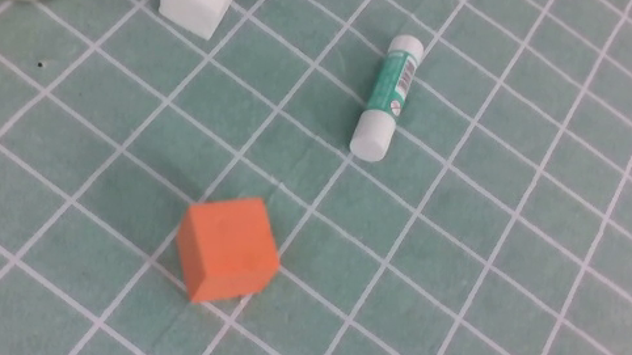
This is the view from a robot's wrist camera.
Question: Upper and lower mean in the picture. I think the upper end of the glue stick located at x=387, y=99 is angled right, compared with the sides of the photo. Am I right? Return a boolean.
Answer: true

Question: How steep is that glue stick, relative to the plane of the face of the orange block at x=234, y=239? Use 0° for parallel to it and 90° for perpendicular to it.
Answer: 2 degrees

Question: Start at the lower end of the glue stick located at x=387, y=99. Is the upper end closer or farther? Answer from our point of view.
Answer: farther

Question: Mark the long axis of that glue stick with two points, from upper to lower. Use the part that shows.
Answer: x=412, y=36 and x=362, y=160

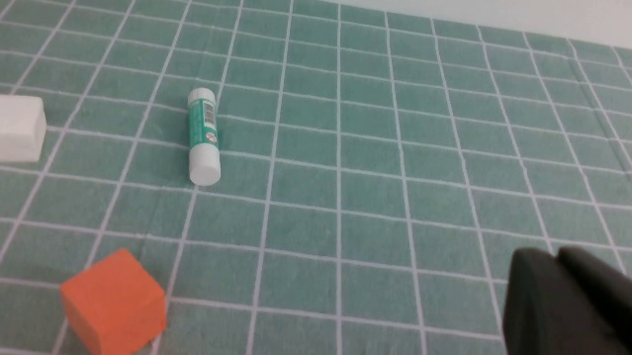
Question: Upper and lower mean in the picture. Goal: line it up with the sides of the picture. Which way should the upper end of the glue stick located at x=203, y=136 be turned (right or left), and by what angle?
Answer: turn it 2 degrees right

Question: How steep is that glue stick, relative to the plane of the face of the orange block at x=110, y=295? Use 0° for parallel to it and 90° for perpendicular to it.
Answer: 2 degrees

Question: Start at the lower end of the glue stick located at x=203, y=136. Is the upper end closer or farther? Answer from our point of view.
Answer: farther

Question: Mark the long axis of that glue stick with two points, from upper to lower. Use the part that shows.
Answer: x=201, y=88 and x=204, y=185

